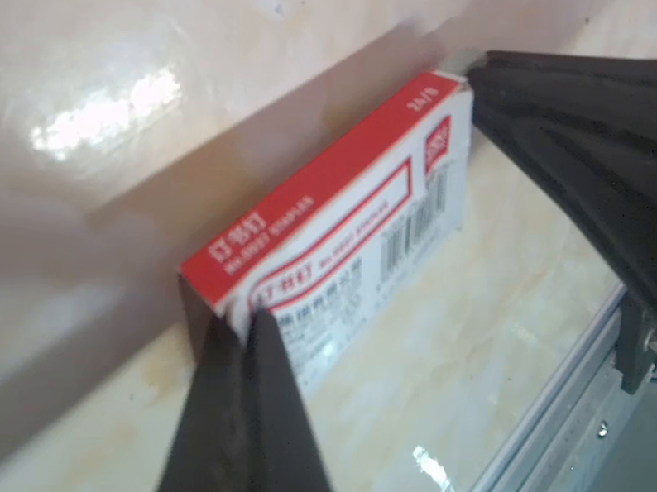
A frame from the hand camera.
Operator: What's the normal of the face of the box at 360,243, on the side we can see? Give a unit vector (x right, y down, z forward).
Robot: [0.73, 0.44, -0.52]
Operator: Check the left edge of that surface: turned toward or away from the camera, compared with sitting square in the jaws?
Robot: toward the camera
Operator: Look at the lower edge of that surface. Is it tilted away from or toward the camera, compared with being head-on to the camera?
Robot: away from the camera
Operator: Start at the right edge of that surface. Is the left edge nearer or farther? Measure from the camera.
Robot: nearer
